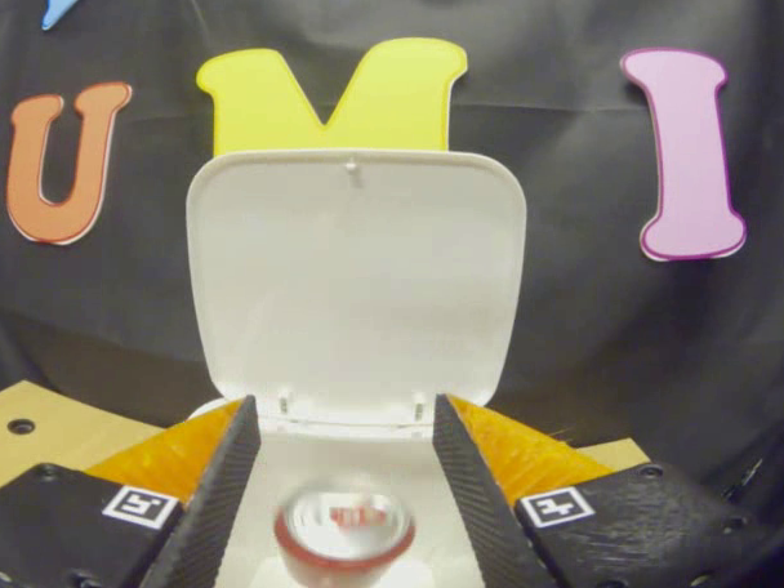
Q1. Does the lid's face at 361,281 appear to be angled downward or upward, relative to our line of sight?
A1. Down

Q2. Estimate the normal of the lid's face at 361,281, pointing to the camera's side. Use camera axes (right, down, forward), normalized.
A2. x=-0.01, y=0.40, z=-0.92

